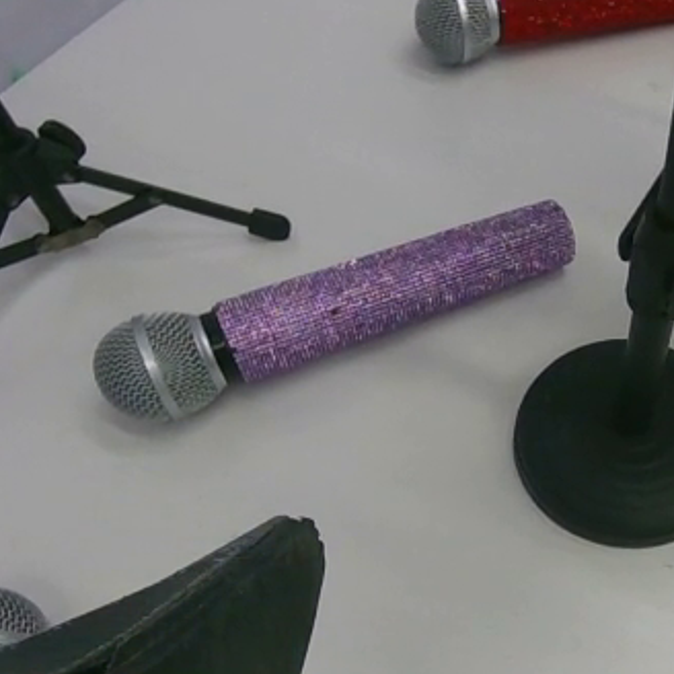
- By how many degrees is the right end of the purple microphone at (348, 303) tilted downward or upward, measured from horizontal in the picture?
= up by 20 degrees
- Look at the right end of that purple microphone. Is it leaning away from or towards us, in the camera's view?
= away
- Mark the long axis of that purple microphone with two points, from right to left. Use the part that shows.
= (570, 224) and (102, 392)
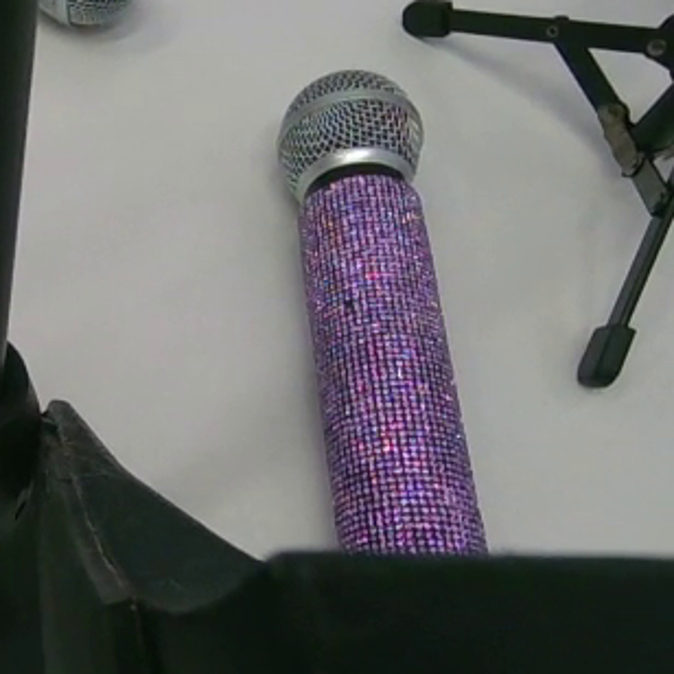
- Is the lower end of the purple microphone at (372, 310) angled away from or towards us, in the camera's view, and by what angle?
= towards by 31 degrees
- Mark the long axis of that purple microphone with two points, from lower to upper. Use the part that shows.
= (412, 555) and (331, 74)
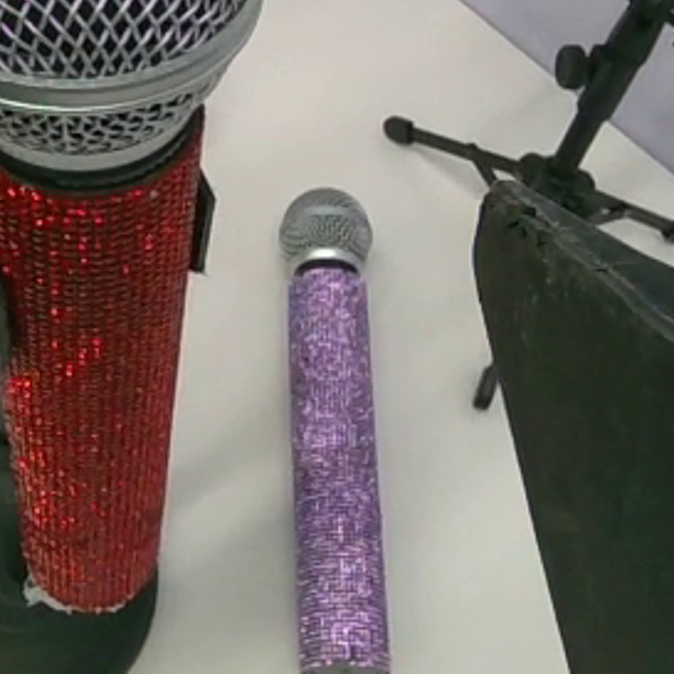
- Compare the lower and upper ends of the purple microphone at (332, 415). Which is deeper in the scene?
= upper
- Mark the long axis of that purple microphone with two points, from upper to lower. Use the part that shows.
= (322, 190) and (344, 673)
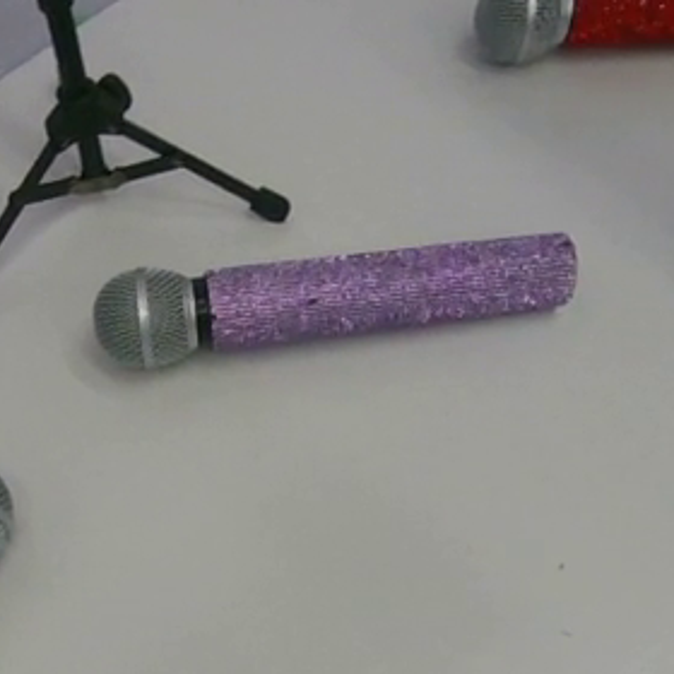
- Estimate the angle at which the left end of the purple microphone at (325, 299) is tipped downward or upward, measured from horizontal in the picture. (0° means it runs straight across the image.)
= down by 6 degrees
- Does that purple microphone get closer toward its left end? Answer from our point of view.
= yes
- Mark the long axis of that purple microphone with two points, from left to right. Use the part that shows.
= (95, 326) and (576, 271)
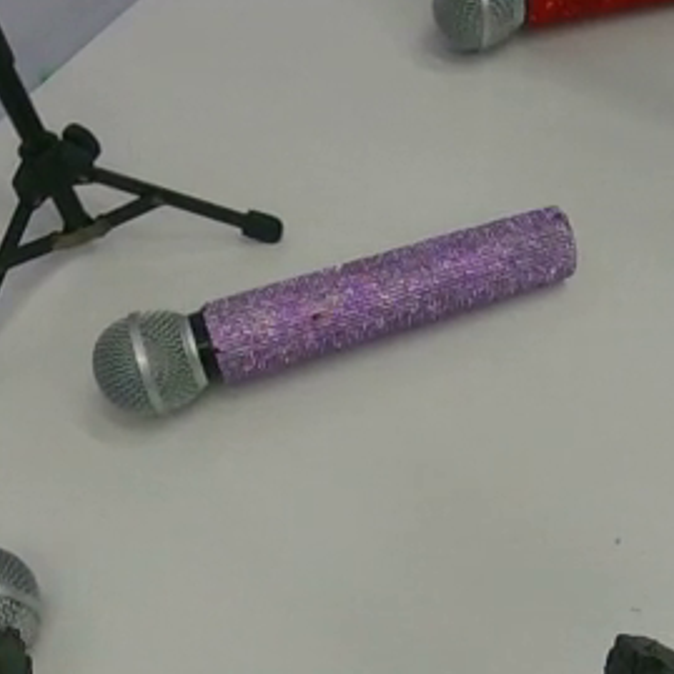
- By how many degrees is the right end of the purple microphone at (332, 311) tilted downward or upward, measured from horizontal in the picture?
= up by 17 degrees
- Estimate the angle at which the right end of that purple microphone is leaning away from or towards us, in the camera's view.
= away by 8 degrees
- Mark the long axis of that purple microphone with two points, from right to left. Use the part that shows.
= (573, 236) and (98, 384)
